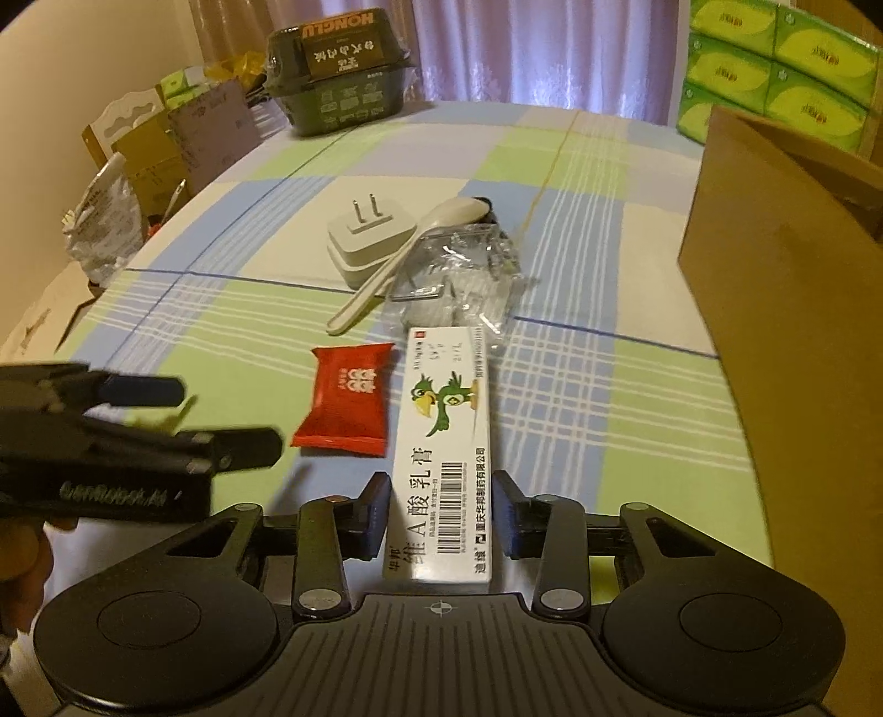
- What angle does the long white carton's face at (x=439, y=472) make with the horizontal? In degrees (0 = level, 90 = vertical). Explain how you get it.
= Normal (right, down, forward): (-0.07, -0.66, -0.75)
Up: (-0.09, -0.64, -0.77)
Result: 2°
